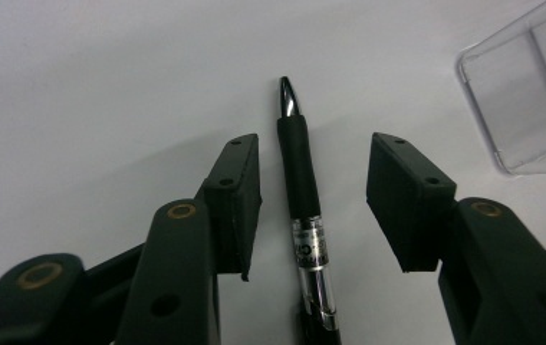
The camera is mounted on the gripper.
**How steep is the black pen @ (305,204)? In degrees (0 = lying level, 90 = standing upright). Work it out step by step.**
Ends: upper (285,76); lower (326,344)
Axis, lower to upper (right, down, forward): (-0.15, -0.99, 0.05)
Up: (0.09, -0.07, -0.99)
Result: 0°

